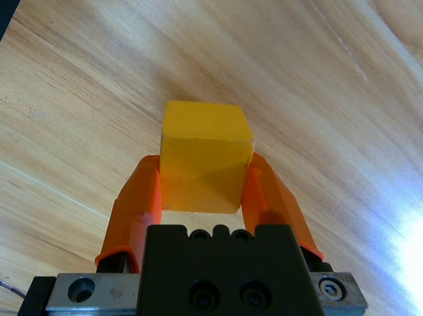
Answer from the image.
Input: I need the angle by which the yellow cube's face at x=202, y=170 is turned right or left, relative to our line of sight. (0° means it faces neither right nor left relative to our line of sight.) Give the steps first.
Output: Normal (right, down, forward): (0.05, 0.56, -0.83)
Result: 2° right.
